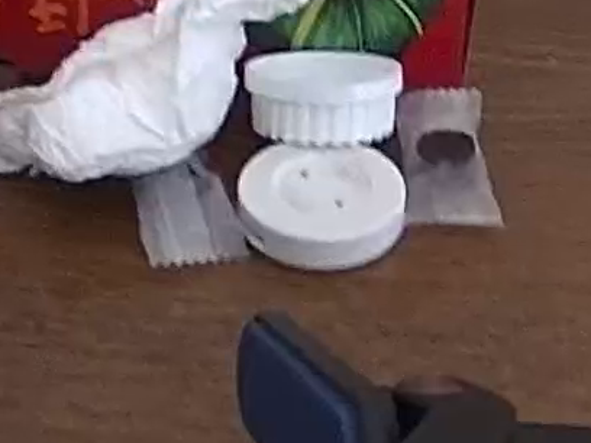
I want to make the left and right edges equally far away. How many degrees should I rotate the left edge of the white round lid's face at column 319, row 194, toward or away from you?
turn it away from me by 5 degrees
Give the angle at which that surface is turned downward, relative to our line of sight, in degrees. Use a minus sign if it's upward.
-50
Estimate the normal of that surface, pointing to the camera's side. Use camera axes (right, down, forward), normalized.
[0.05, -0.75, -0.66]
